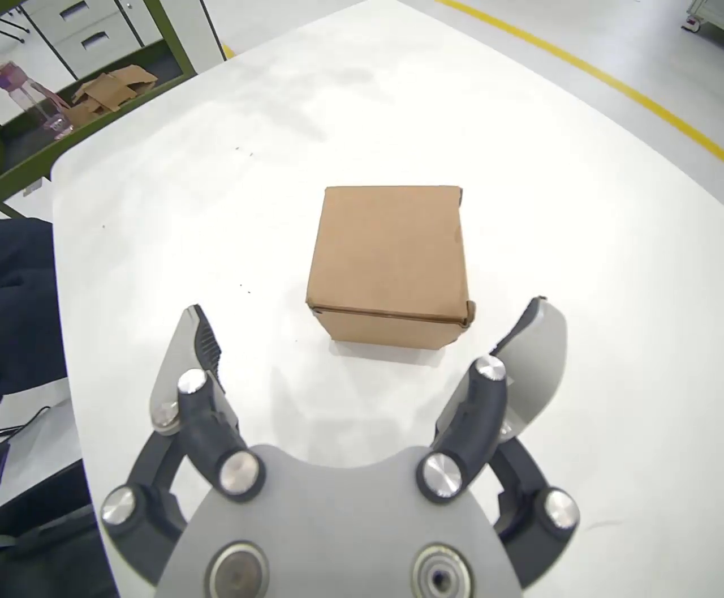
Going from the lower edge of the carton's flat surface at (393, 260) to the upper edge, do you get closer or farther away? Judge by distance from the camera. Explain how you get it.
Normal (right, down, forward): (-0.09, -0.32, -0.94)
Result: Farther away
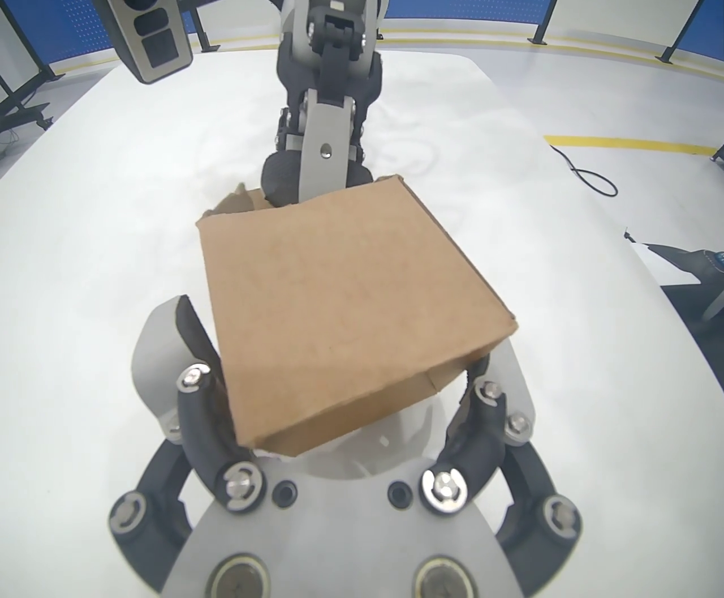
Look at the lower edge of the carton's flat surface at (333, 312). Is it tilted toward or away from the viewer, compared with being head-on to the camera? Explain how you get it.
Normal (right, down, forward): (0.03, -0.54, -0.84)
Result: Toward
